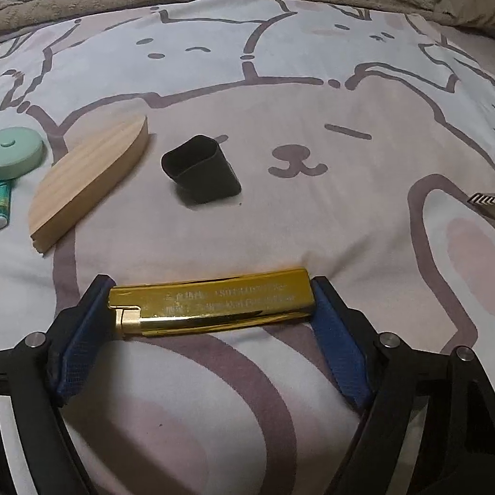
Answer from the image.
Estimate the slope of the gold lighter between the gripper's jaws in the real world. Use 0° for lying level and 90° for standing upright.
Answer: 0 degrees
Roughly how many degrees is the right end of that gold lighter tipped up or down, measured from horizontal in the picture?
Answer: Up by 7 degrees
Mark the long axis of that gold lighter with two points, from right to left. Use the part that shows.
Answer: <314, 289> and <109, 314>
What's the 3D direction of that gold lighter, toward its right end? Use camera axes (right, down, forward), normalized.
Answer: [0.98, -0.13, 0.15]
